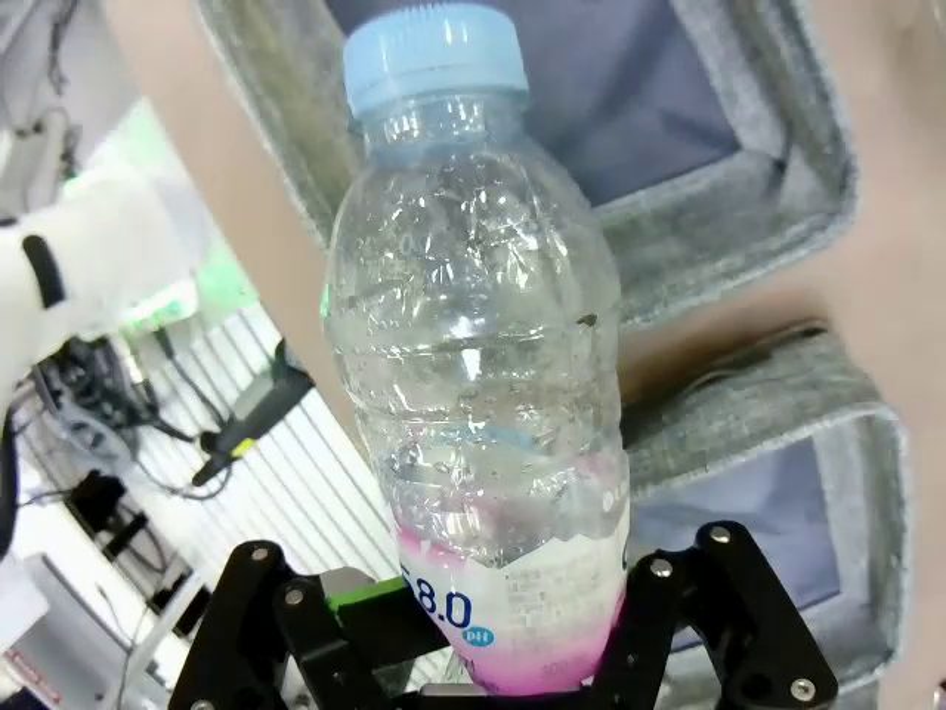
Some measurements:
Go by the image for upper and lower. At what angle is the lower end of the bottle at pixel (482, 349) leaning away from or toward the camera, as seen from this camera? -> 0°
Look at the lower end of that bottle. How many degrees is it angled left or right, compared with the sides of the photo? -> right by 10°
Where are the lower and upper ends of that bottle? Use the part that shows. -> (543, 693) and (417, 7)
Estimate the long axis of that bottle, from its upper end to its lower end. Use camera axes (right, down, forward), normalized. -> x=0.18, y=0.98, z=0.01
